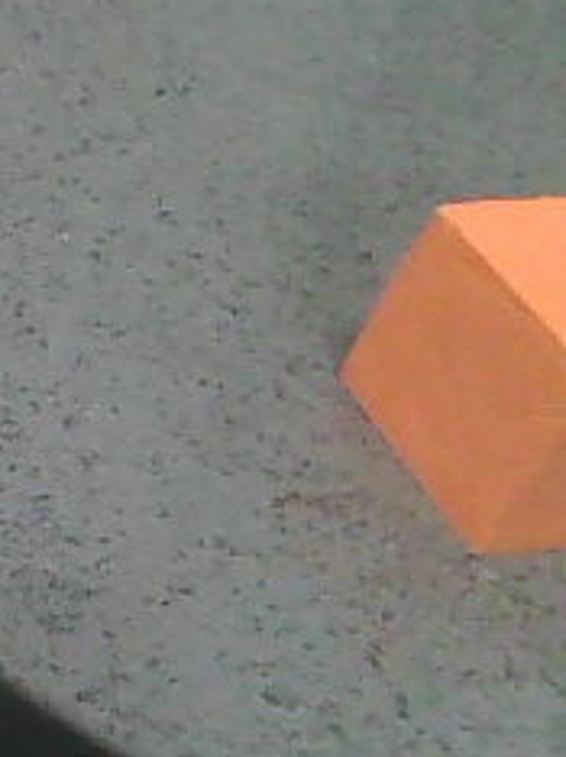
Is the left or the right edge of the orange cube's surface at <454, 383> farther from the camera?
The left edge

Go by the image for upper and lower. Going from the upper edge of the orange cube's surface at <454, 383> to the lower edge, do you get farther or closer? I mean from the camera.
Farther

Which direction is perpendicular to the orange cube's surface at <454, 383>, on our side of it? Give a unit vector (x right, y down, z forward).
[-0.81, 0.13, -0.57]

